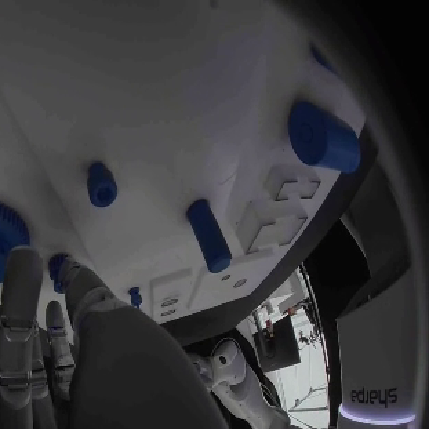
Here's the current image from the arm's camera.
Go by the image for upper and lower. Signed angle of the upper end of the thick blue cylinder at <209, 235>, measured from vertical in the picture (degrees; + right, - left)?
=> -24
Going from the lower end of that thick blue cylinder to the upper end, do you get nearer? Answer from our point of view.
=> no
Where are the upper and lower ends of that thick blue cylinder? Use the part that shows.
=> <193, 202> and <223, 269>
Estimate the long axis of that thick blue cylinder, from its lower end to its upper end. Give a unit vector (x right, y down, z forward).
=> [-0.47, -0.74, 0.48]
